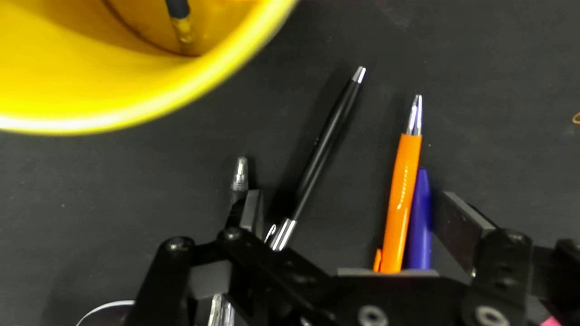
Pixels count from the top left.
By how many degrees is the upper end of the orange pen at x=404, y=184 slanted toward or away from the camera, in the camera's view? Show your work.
Ends: upper x=418, y=94; lower x=389, y=275
Axis, lower to upper (right, down, forward): [0.05, -0.96, -0.29]
Result: Toward by 20°
